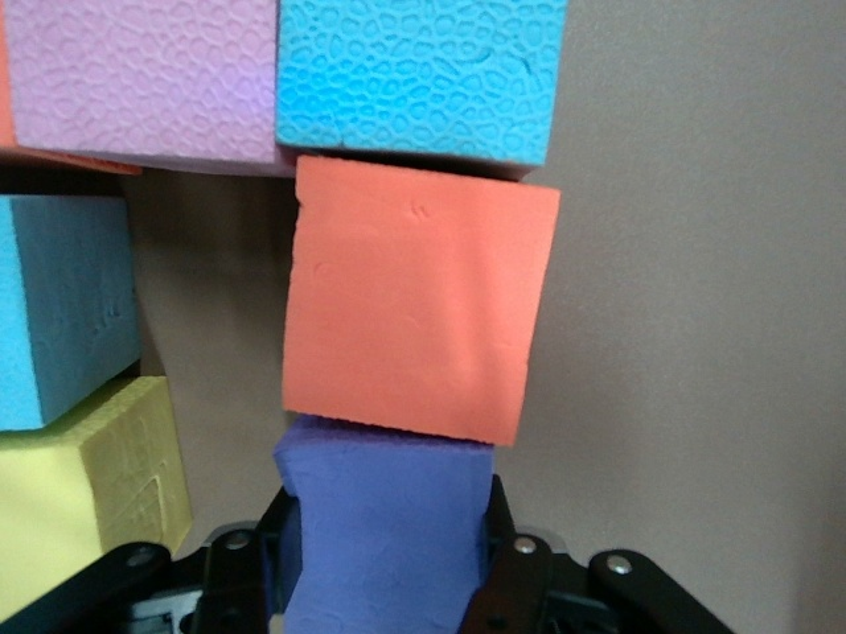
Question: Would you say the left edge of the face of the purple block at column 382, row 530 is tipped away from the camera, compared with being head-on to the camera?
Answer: Yep.

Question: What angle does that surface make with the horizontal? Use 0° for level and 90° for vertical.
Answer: 1°.

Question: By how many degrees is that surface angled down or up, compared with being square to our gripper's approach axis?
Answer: 9° down.

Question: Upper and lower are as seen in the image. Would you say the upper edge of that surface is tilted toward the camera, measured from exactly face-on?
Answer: Yep.

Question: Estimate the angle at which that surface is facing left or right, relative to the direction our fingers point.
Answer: 4° left.

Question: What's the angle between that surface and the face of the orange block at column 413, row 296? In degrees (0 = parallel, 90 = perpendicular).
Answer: 1°.

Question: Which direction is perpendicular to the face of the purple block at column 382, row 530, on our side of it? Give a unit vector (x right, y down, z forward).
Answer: [-0.07, 0.24, -0.97]

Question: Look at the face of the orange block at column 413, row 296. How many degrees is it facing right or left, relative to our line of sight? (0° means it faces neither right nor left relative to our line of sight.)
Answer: 6° left.

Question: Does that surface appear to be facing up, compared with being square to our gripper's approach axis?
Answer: Nope.

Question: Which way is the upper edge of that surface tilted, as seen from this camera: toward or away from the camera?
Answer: Toward the camera.

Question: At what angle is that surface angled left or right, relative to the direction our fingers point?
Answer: 5° left.

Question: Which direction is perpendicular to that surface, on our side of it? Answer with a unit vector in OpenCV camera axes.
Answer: [-0.09, 0.22, -0.97]

